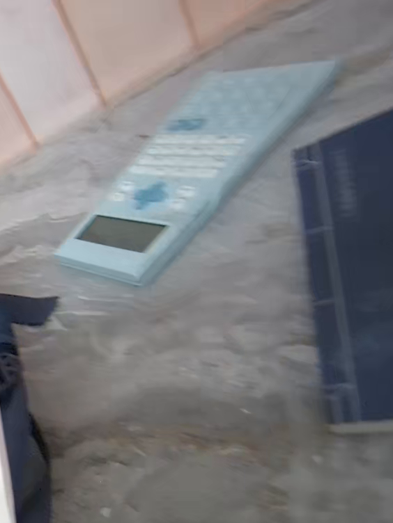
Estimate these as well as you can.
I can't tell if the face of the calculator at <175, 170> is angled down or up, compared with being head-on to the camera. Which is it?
Up.
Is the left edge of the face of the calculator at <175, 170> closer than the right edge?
No.
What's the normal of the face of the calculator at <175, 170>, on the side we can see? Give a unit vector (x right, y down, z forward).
(-0.27, -0.62, -0.74)
